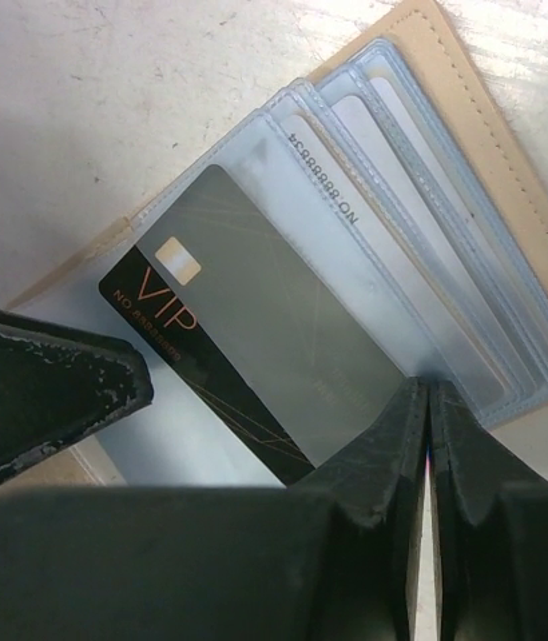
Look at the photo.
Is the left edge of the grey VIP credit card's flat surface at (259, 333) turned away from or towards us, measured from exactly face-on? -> Away.
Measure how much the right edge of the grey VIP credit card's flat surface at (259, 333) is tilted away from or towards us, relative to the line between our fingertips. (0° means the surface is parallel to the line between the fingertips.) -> Towards by 9°.
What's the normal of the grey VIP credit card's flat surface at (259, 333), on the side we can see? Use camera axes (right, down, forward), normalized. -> (-0.40, 0.31, -0.87)
